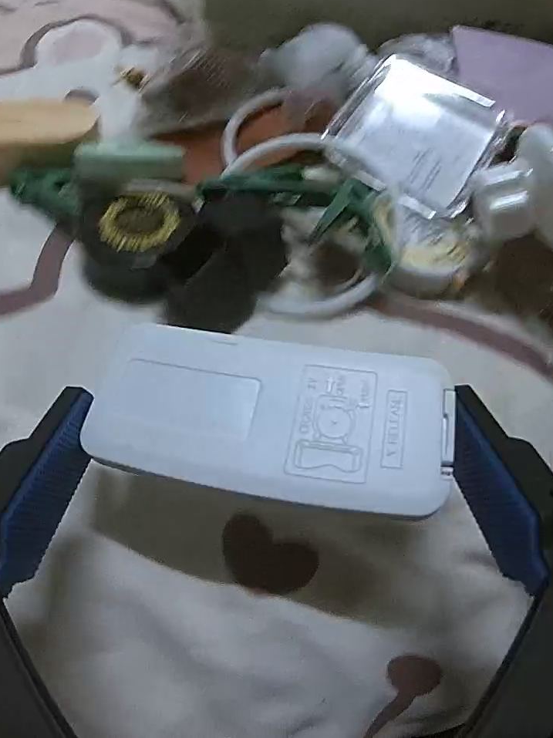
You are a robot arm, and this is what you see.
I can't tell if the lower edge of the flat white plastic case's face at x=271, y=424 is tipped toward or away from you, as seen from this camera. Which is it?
Toward.

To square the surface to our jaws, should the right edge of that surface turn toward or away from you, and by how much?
Turn it 5 deg away from me.

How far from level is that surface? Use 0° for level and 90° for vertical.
10 deg.

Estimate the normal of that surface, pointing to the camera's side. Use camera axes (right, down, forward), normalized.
[-0.05, -0.42, -0.90]

